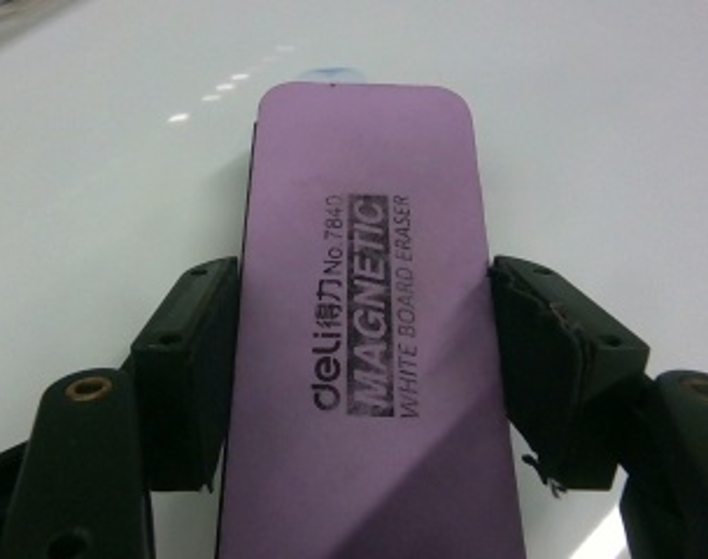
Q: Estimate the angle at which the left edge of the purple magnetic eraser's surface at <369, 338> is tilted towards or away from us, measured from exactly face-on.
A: towards by 6°
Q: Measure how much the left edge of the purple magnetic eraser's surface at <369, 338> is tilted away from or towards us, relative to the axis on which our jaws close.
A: towards by 1°
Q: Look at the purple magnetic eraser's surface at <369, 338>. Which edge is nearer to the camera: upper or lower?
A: lower
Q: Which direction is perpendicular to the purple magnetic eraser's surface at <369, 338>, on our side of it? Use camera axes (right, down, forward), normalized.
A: (0.08, -0.40, -0.91)
